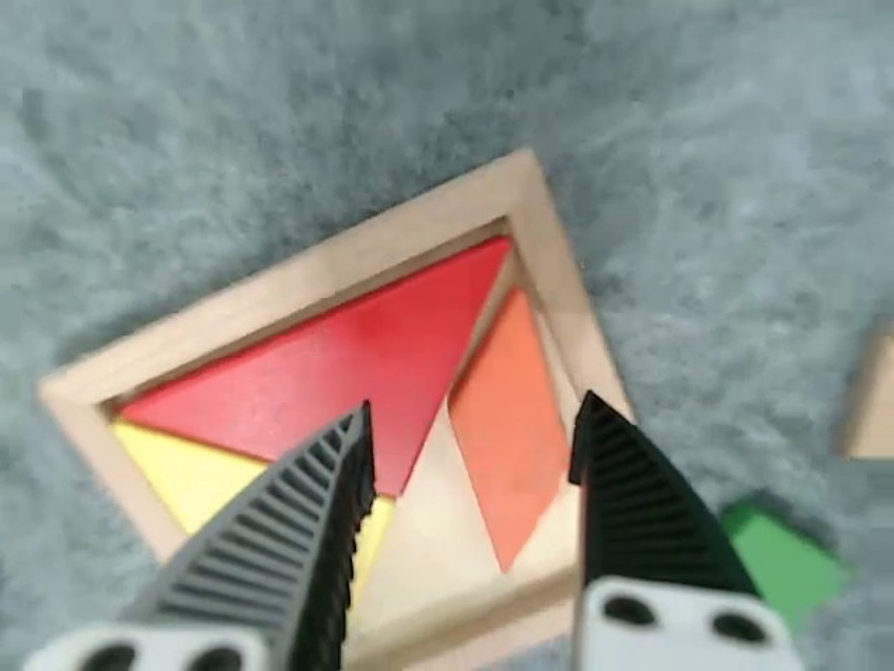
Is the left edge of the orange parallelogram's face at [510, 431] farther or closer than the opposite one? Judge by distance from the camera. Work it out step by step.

Normal (right, down, forward): [0.08, 0.30, -0.95]
Result: Closer

